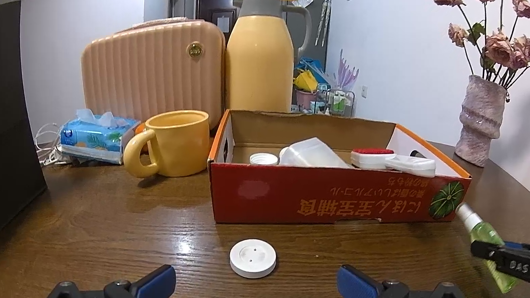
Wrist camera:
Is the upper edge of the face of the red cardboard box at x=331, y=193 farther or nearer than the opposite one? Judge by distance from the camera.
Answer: nearer
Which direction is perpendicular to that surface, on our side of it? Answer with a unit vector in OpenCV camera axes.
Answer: [0.05, 0.42, -0.91]
